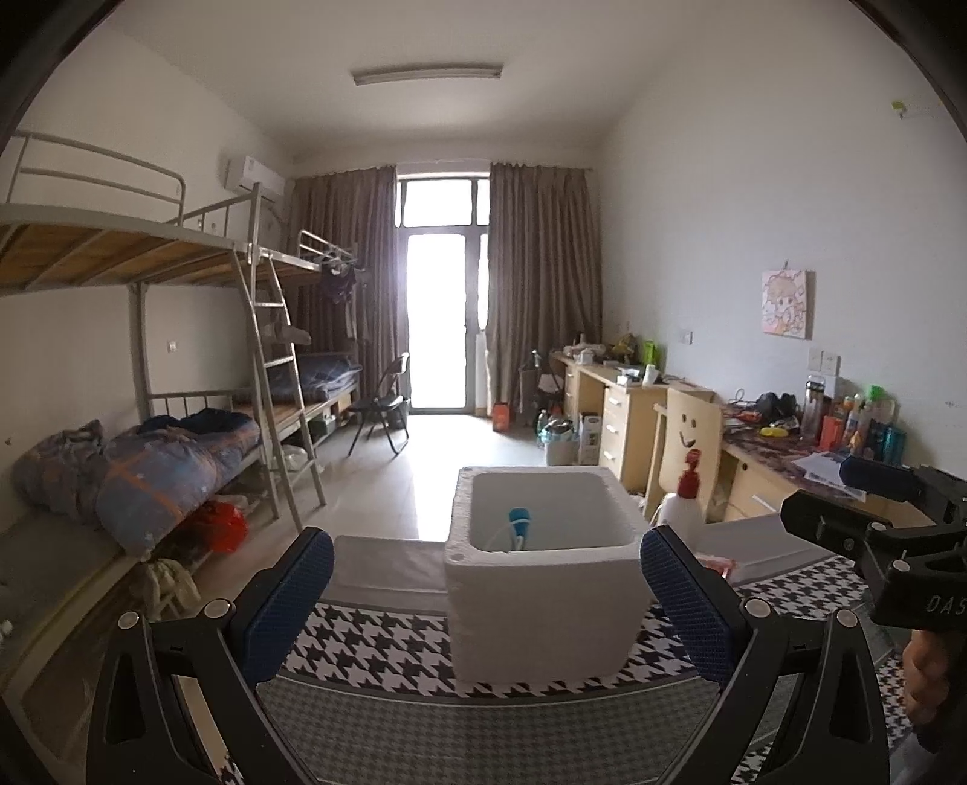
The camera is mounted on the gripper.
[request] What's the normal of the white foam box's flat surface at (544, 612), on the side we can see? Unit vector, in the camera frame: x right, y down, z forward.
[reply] (-0.01, 0.22, -0.98)
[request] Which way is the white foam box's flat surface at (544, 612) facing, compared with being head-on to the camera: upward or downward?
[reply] downward
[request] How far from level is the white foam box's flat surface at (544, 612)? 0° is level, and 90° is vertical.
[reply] 89 deg
